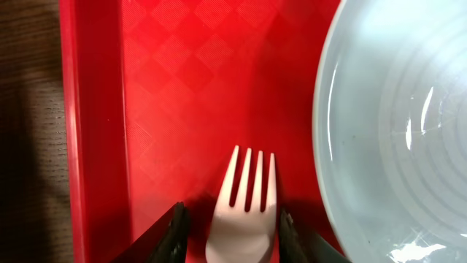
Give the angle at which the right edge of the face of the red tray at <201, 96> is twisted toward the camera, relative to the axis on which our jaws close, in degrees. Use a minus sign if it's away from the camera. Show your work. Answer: Normal (right, down, forward): (0.05, 0.01, -1.00)
Line between the fingertips: (1.00, 0.01, 0.00)
Result: -3
